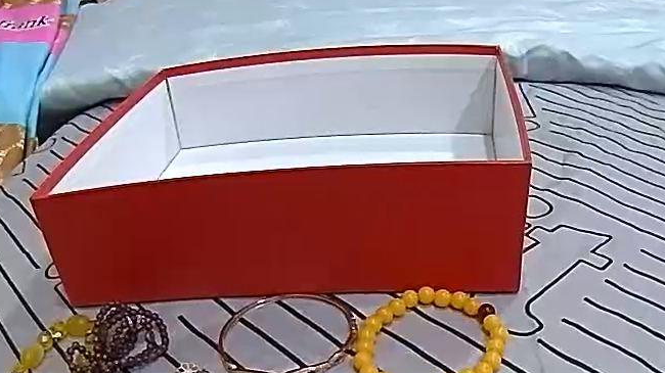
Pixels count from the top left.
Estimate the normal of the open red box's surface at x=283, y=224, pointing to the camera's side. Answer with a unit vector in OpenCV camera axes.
(-0.11, 0.48, -0.87)
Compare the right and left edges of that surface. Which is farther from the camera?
The left edge
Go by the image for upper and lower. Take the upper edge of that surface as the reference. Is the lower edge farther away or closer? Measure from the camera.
Farther away
